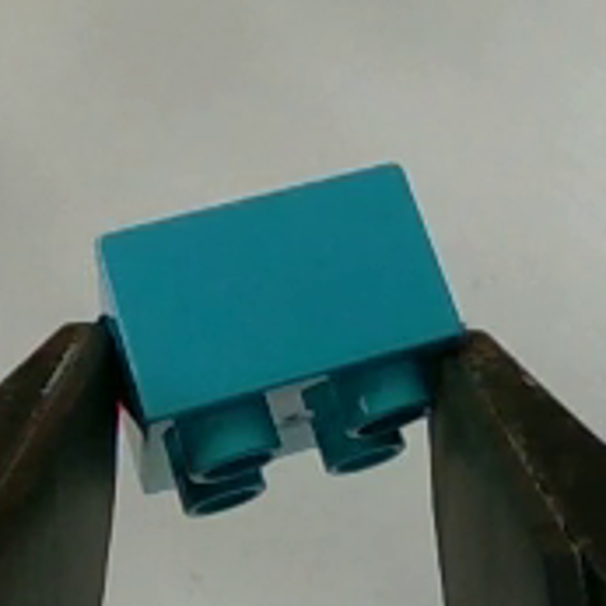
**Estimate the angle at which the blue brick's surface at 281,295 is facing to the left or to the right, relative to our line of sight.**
3° right

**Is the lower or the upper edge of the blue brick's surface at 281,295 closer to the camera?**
Lower

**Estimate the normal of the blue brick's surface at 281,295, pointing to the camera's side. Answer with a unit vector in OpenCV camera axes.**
[0.06, -0.36, -0.93]

